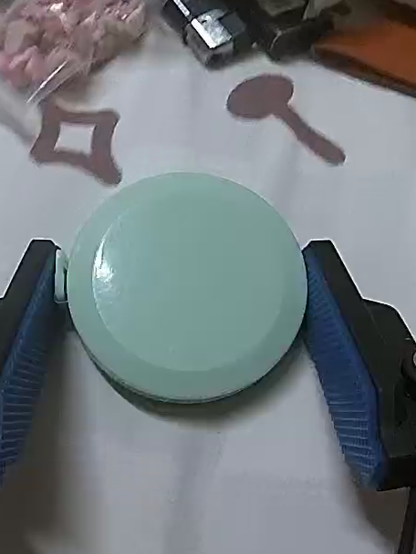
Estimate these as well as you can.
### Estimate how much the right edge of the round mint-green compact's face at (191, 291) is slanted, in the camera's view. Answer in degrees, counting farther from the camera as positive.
-1

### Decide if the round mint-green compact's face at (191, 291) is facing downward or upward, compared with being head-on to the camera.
Upward

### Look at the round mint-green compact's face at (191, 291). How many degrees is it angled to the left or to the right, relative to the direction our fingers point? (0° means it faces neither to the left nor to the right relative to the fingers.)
3° to the left

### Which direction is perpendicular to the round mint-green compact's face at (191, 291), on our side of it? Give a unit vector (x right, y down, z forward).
(0.01, -0.22, -0.98)

